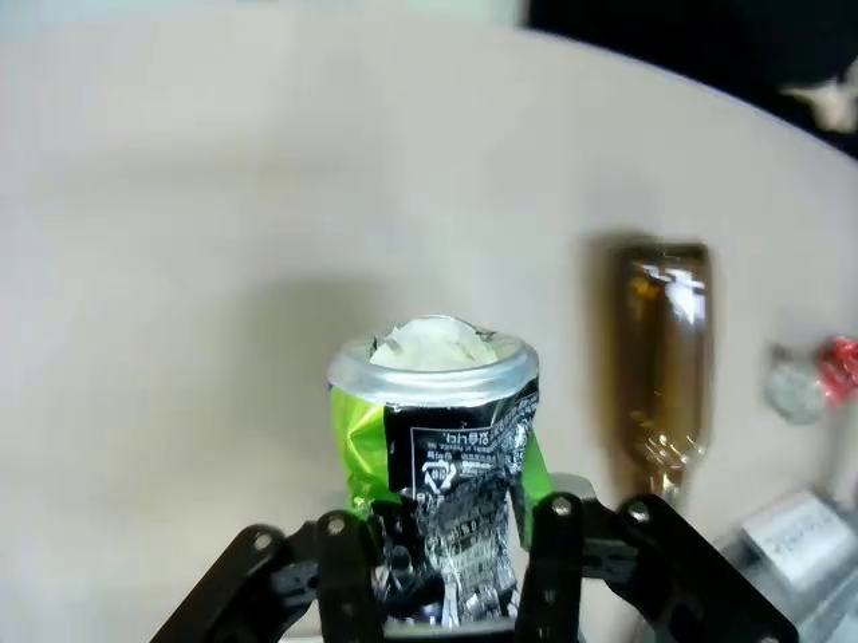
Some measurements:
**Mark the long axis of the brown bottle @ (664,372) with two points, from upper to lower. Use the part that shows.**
(657,243) and (661,502)

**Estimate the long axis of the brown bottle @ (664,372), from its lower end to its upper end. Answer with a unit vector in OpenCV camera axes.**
x=-0.19, y=-0.95, z=-0.26

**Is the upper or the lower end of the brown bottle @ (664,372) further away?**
Lower.

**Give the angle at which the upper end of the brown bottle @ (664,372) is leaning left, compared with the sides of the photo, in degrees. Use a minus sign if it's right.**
1

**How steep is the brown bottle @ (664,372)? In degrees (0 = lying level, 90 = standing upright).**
3°.

